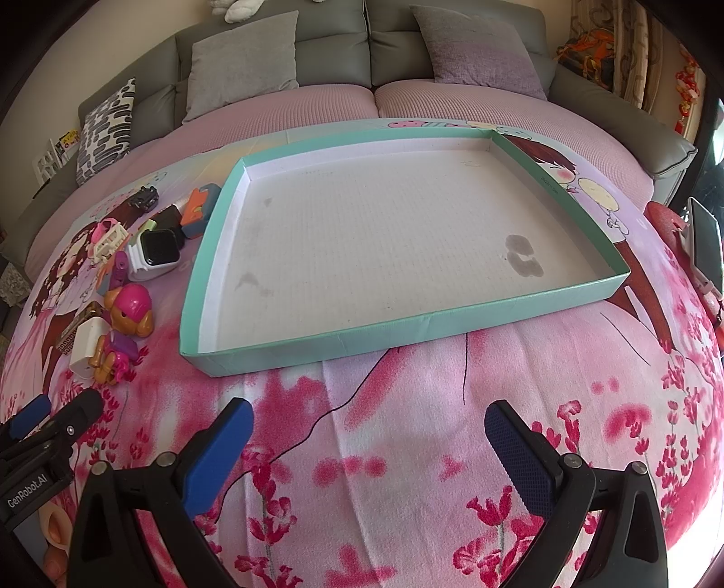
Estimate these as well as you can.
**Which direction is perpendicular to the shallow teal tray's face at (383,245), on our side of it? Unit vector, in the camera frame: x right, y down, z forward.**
x=-0.09, y=-0.60, z=-0.80

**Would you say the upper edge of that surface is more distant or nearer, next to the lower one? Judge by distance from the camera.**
More distant.

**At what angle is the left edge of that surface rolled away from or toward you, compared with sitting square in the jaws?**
Away from me by 4 degrees.

